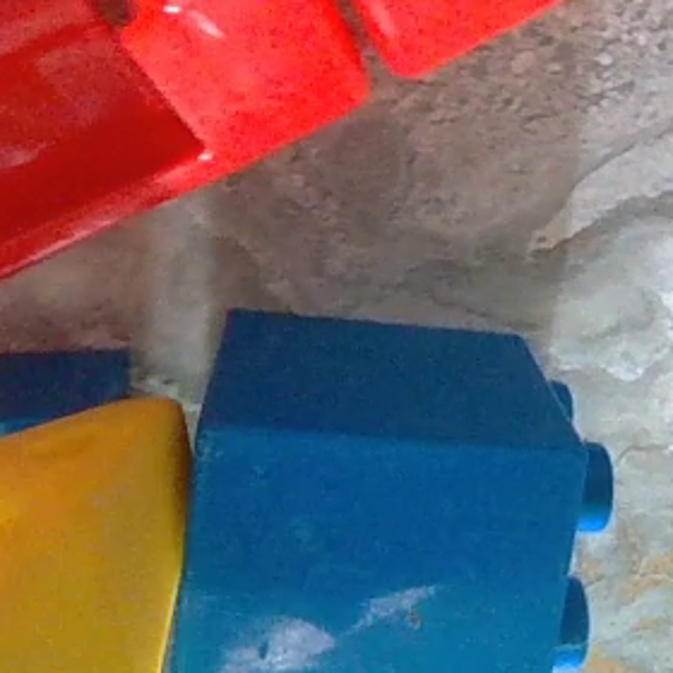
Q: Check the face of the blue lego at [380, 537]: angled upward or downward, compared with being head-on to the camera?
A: downward
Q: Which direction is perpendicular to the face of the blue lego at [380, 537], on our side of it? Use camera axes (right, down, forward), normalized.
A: x=0.03, y=0.32, z=-0.95
